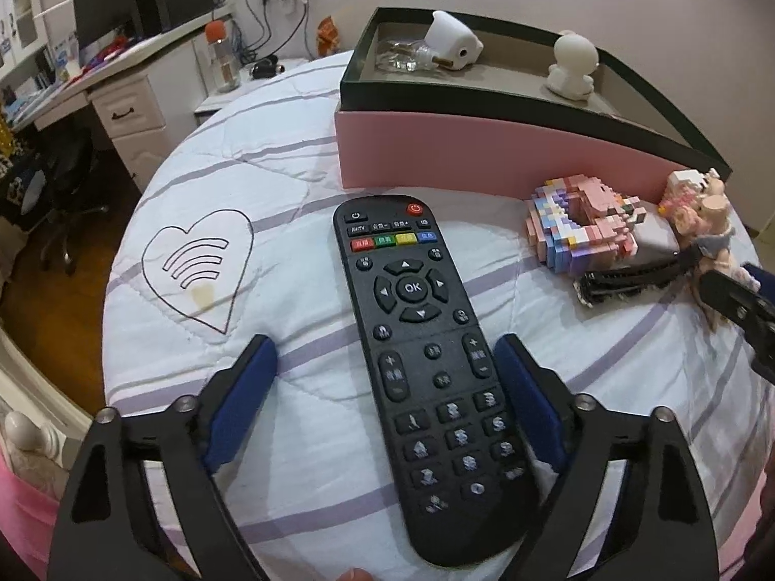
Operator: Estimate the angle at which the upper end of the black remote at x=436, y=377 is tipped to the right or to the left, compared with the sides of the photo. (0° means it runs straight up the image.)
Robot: To the left by 20 degrees
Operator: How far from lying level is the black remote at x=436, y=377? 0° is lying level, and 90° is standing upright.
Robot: 1 degree
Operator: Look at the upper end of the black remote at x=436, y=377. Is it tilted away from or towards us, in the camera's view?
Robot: Away from us
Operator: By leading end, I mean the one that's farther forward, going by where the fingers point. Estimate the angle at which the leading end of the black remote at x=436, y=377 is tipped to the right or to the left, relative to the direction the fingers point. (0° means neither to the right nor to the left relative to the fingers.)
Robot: To the left by 19 degrees
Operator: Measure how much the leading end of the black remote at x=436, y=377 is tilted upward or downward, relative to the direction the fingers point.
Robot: Upward by 37 degrees
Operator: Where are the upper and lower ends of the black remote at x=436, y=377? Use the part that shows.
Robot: x=369, y=192 and x=498, y=556
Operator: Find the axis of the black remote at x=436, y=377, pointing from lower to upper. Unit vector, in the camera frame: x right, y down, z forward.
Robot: [-0.27, -0.83, 0.49]
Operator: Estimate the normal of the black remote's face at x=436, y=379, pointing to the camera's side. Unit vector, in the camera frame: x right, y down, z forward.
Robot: [0.05, -0.52, -0.85]
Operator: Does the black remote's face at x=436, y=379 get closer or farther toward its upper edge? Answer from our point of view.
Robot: Farther
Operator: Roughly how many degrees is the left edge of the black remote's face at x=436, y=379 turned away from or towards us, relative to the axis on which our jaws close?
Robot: Towards us by 1 degree
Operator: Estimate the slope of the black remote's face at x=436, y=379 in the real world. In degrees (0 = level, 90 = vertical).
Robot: 2 degrees
